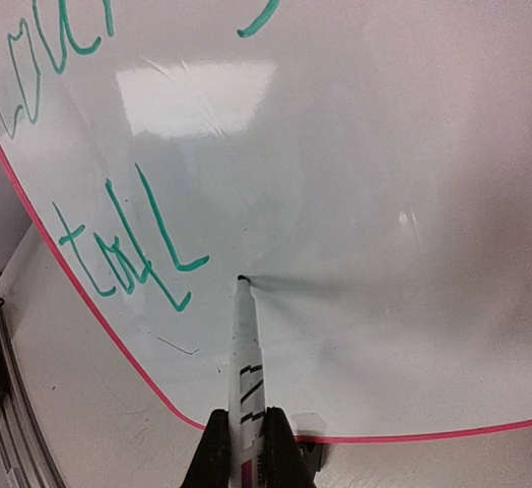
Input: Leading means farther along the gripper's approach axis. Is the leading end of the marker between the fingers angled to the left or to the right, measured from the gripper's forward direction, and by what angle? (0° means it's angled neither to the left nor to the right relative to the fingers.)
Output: To the left by 1°
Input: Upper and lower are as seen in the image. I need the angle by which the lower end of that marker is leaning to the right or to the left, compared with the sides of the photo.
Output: To the right by 1°
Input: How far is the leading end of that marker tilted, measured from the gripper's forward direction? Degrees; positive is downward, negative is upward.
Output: -9
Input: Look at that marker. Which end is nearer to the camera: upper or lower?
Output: The lower end
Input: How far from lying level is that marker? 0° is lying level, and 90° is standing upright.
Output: 21°
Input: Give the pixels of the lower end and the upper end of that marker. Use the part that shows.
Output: (247, 487) and (245, 275)
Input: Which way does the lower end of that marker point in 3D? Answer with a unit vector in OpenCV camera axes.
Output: x=0.05, y=0.57, z=-0.82
